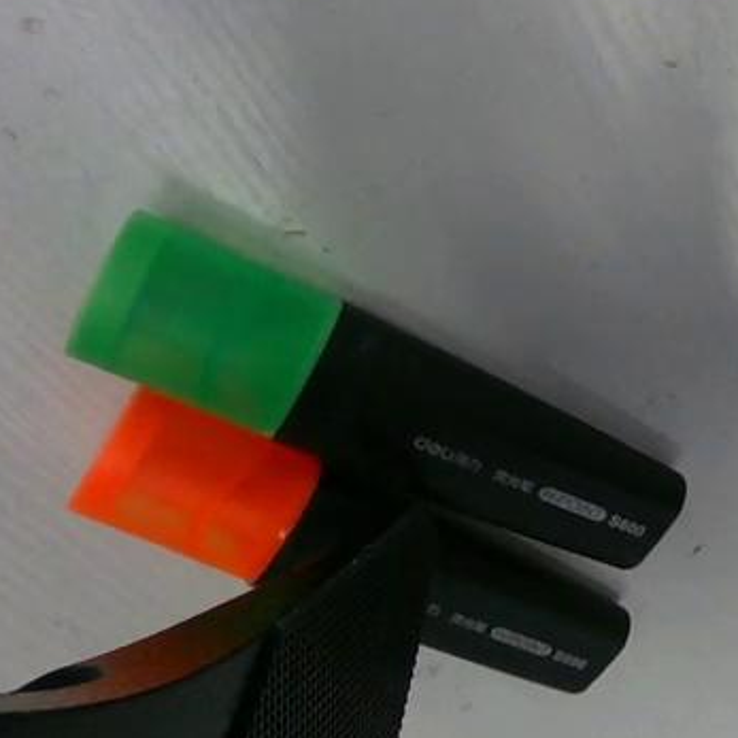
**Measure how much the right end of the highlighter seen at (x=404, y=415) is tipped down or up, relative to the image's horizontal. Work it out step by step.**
Ends: right (x=670, y=528); left (x=93, y=282)
Result: Down by 23 deg

